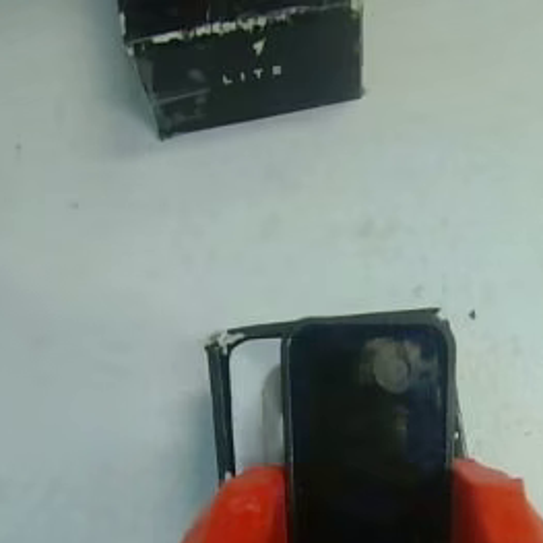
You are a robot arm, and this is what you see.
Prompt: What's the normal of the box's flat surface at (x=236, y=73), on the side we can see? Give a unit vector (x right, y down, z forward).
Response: x=0.19, y=0.79, z=-0.58

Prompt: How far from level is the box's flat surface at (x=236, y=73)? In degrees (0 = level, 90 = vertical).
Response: 88°.

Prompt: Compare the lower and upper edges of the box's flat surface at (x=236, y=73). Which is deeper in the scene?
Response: Lower.

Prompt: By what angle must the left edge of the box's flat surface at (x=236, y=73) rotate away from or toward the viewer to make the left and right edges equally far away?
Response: Turn it 12° away from the viewer.

